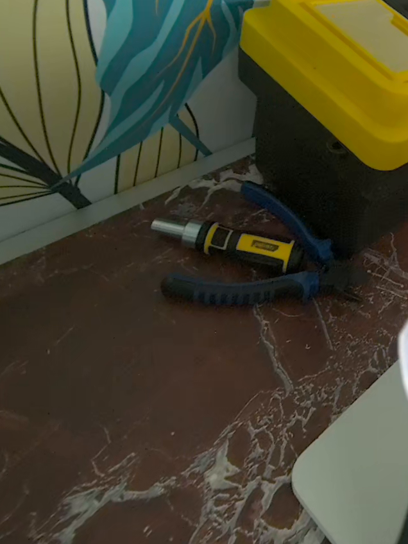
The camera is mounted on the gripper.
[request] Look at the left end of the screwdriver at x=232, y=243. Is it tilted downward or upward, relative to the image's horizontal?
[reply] upward
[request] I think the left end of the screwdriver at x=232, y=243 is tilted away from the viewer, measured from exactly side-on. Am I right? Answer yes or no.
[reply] yes
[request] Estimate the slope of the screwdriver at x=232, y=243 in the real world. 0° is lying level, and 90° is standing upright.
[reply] 5 deg
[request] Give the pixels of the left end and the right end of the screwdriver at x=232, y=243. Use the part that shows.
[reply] x=152, y=223 and x=302, y=262
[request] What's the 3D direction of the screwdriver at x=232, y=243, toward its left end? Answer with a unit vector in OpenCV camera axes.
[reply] [-0.90, -0.29, 0.34]
